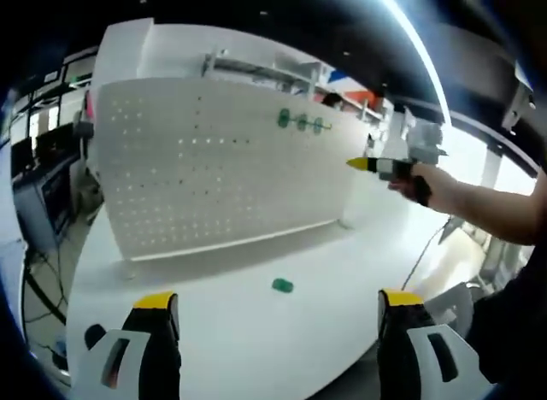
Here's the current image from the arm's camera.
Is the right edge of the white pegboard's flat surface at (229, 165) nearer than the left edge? no
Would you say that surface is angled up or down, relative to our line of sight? down
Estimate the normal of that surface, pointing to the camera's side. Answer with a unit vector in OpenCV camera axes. [0.50, 0.45, -0.74]
